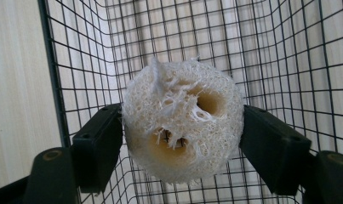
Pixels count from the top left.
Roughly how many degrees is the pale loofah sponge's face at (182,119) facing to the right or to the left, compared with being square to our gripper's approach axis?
Right by 1 degree.
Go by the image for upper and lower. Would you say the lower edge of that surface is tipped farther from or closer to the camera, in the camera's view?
Farther.
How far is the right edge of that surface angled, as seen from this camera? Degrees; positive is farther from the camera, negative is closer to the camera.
8
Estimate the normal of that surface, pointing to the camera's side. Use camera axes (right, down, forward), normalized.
[0.07, 0.15, -0.99]
